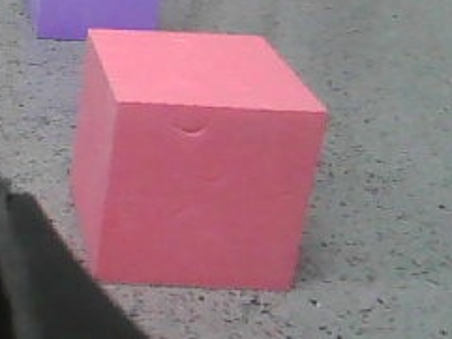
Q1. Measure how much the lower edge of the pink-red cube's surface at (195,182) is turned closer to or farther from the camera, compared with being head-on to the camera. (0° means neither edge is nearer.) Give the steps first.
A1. Normal (right, down, forward): x=0.21, y=0.48, z=-0.85
Result: 30 degrees farther from the camera

